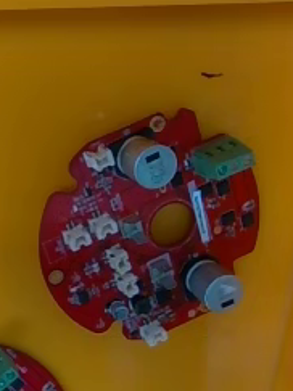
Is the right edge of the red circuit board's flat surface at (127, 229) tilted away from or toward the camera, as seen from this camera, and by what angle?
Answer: 29 degrees away.
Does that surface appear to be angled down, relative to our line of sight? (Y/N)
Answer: Y
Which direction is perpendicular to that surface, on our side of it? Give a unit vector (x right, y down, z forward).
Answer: (0.48, 0.31, -0.82)
